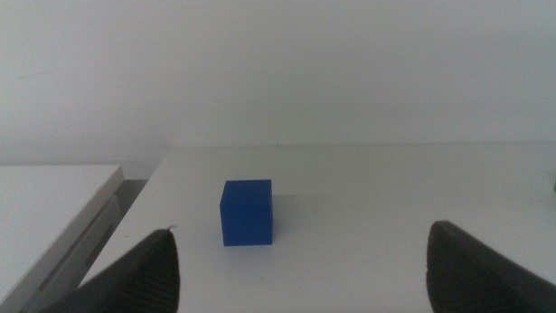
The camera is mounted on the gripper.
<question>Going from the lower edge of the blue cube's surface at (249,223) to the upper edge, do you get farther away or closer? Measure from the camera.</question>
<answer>Closer.</answer>
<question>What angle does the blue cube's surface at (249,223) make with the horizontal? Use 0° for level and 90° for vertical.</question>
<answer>89 degrees.</answer>
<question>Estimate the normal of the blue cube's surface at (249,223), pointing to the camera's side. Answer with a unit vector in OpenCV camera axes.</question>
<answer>x=-0.01, y=0.47, z=-0.88</answer>
